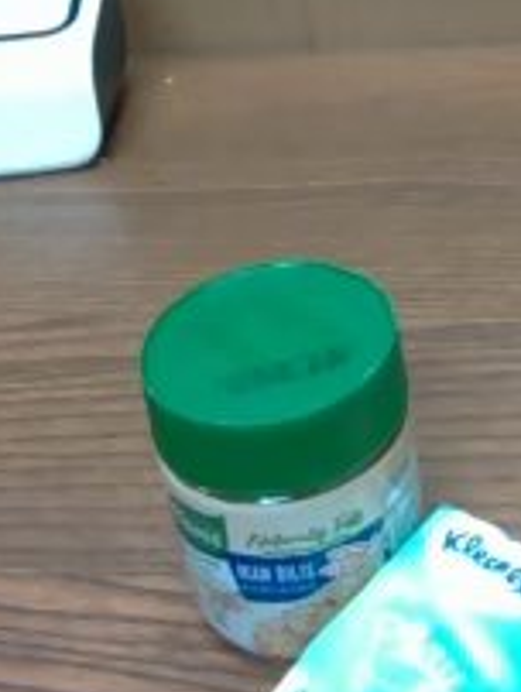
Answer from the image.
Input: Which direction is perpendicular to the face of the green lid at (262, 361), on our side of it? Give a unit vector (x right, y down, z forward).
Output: x=-0.15, y=-0.76, z=-0.63
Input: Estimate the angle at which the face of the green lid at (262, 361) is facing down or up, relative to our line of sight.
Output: up by 50 deg
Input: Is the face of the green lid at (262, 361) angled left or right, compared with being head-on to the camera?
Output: left
